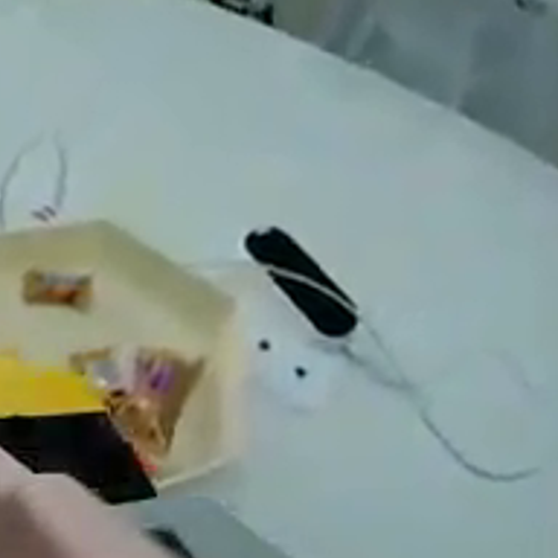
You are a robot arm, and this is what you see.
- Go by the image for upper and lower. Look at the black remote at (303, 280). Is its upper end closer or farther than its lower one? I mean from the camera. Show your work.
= Ends: upper (253, 227); lower (350, 334)
Axis, lower to upper (right, down, forward): (-0.65, -0.67, 0.36)
Result: Farther.
